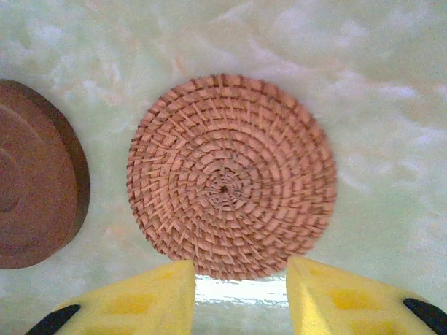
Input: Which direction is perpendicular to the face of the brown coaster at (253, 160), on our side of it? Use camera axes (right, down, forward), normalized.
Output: [-0.17, 0.24, -0.96]
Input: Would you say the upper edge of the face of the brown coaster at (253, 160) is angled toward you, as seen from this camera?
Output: Yes.
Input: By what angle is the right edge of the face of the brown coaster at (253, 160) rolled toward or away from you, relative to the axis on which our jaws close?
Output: Toward me by 7°.
